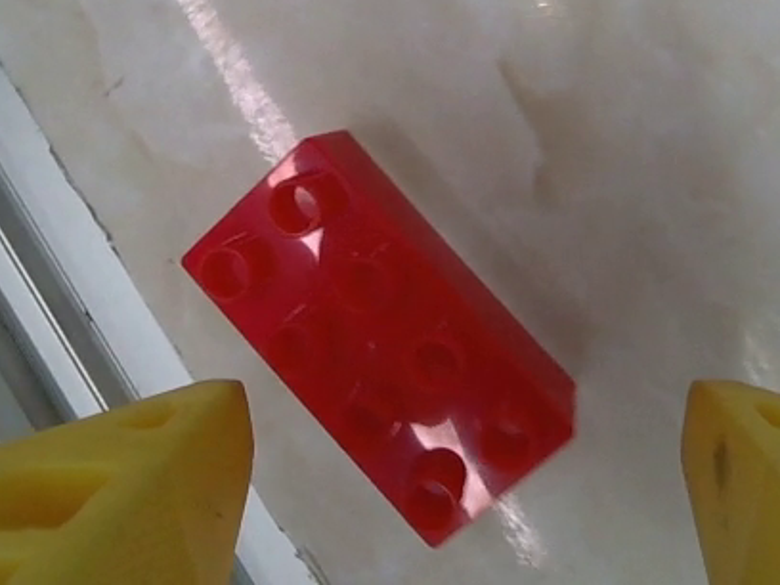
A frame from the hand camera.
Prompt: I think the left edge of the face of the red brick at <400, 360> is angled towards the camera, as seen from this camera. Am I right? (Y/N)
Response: N

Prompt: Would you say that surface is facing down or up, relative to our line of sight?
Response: Down

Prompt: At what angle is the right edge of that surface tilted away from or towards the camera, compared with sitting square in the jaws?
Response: Towards by 8°

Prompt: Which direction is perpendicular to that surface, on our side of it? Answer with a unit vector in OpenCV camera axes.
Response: x=-0.23, y=0.24, z=-0.94

